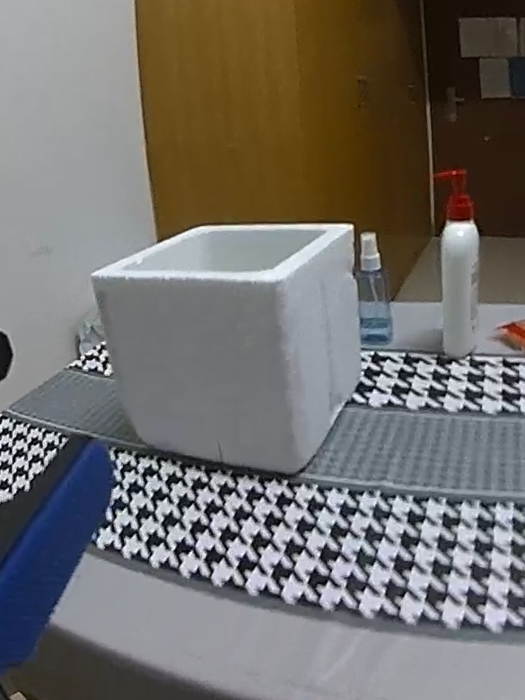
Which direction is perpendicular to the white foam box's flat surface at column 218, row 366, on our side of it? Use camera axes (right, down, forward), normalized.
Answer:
[-0.41, 0.41, -0.81]
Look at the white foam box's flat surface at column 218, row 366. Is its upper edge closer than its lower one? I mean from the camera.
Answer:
Yes.
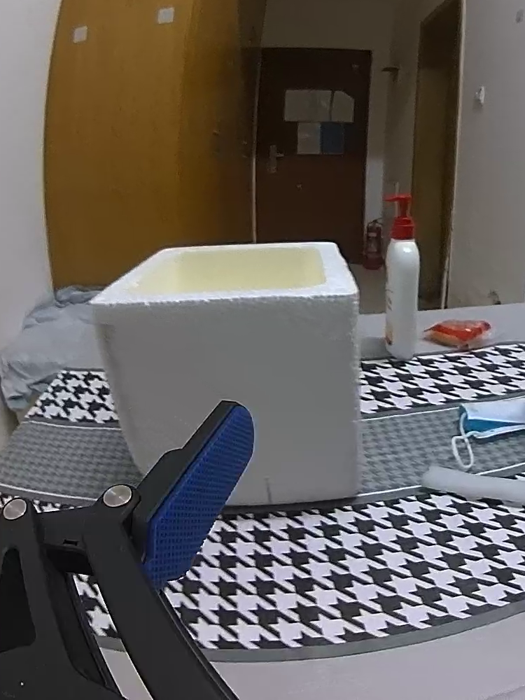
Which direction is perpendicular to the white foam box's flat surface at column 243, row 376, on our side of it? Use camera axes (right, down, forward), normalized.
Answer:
[-0.06, 0.40, -0.91]
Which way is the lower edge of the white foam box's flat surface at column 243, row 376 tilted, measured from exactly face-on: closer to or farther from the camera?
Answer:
Farther.
